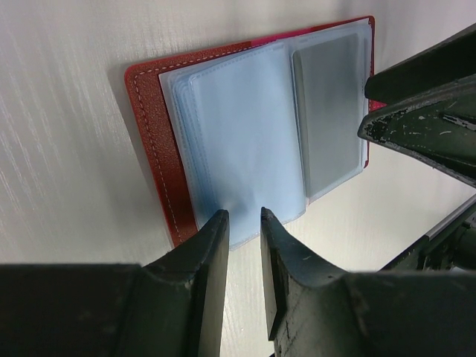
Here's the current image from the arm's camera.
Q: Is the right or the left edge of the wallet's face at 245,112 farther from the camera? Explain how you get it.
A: Normal (right, down, forward): (0.58, 0.29, -0.76)
Result: right
